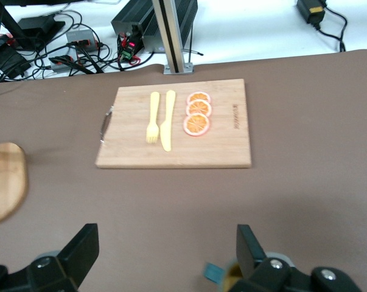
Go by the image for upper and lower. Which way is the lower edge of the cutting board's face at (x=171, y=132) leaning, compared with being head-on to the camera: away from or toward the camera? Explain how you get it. Normal (right, down, forward): x=-0.16, y=-0.52, z=-0.84
Result: Toward
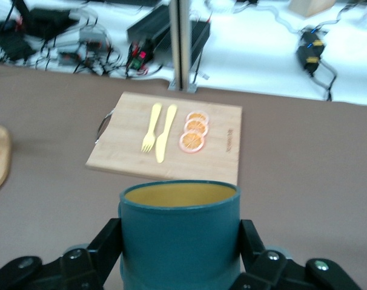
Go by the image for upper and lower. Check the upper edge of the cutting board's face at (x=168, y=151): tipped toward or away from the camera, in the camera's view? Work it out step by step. Normal (right, down, forward): x=-0.03, y=-0.59, z=-0.80
Result: Away
